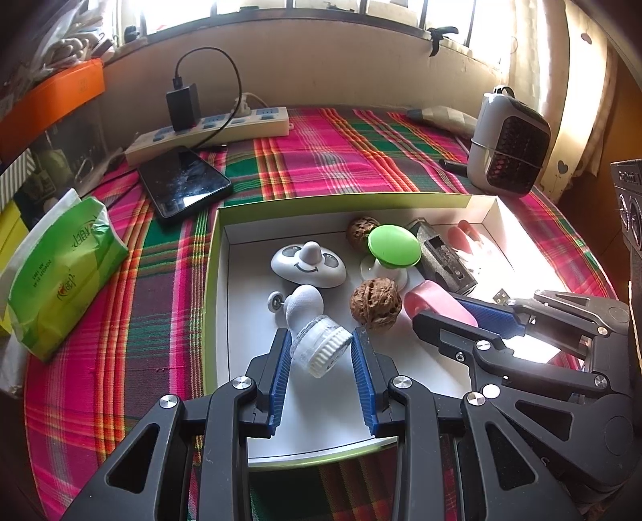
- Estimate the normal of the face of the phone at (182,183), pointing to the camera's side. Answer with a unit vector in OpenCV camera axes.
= (0.06, -0.63, -0.77)
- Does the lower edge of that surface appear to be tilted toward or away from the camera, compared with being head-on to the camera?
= toward
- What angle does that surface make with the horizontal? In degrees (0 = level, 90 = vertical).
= 1 deg
